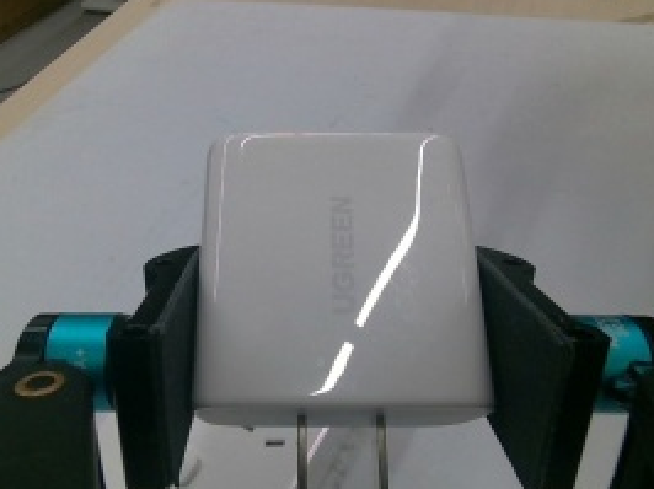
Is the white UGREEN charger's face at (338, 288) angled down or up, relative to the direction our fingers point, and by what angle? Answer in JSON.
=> {"direction": "up", "degrees": 37}
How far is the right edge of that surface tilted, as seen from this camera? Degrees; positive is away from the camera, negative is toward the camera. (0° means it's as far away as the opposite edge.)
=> 4
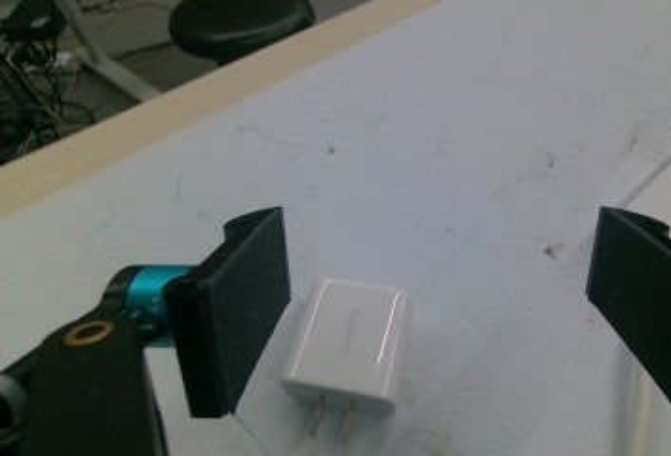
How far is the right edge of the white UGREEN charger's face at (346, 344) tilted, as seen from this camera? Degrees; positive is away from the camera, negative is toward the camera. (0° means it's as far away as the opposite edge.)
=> -3
